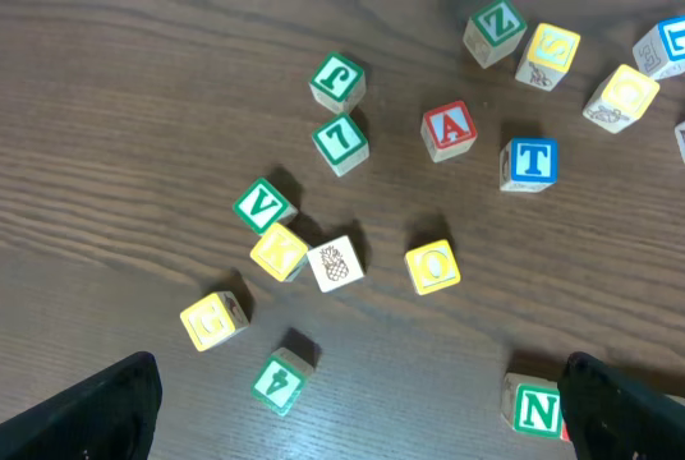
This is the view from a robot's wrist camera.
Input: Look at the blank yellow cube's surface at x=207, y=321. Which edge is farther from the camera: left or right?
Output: Left
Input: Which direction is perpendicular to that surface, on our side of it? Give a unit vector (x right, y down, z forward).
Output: [-0.11, -0.11, -0.99]
